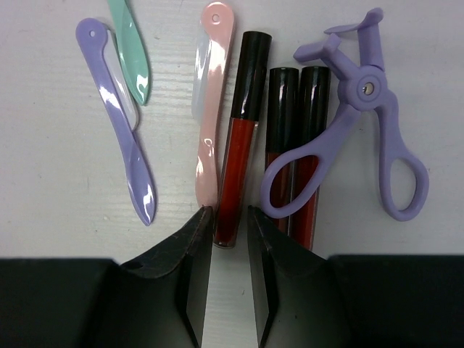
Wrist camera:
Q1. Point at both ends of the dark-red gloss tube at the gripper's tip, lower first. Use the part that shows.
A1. column 222, row 247 and column 259, row 31

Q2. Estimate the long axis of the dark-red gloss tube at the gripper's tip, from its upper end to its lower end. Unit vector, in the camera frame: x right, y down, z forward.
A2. x=-0.16, y=0.97, z=0.21

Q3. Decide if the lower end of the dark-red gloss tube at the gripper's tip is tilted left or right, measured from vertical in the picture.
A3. left

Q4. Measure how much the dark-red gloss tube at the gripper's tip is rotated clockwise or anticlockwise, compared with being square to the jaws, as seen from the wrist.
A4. 12° clockwise

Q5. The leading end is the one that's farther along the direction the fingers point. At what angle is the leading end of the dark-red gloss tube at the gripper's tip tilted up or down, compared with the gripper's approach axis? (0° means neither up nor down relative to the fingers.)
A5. 53° up

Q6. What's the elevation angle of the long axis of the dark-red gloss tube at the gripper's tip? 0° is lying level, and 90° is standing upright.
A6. 1°

